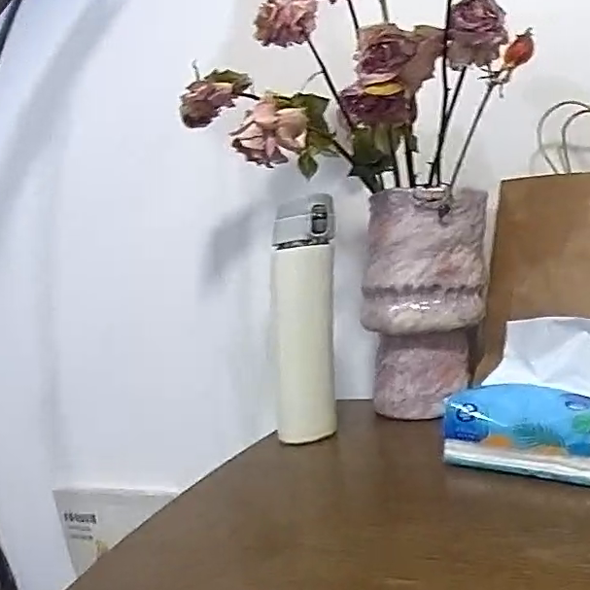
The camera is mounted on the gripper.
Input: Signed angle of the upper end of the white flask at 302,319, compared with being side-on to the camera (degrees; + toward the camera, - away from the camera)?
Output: 5
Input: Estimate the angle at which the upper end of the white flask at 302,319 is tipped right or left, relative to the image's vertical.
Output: left by 3 degrees
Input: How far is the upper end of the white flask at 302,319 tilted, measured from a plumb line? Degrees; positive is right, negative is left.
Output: -2
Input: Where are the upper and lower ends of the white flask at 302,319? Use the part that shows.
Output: 302,196 and 314,441
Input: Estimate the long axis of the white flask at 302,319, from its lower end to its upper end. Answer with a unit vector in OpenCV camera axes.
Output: (-0.10, -0.99, -0.04)
